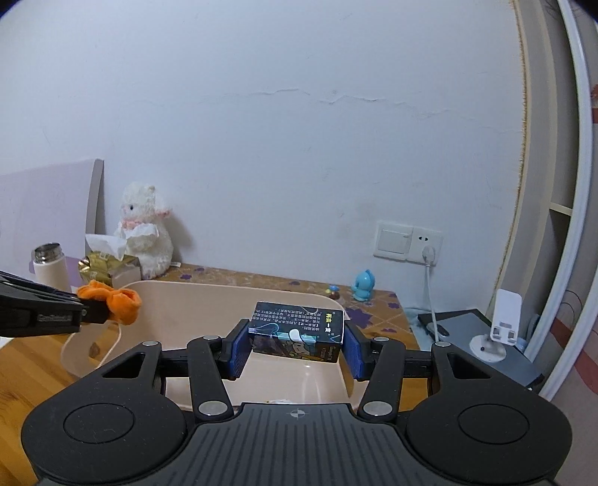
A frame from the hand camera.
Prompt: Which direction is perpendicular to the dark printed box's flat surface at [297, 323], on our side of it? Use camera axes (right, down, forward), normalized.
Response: x=0.03, y=-0.79, z=-0.61

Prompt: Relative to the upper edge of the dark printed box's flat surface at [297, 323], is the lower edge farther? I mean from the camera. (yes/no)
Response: No

